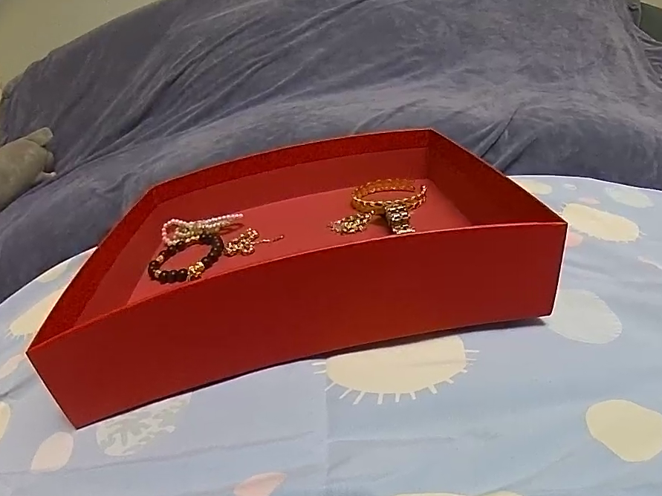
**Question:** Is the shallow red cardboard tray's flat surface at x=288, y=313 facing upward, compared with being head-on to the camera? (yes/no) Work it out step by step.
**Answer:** Normal (right, down, forward): (0.08, 0.41, -0.91)
Result: No.

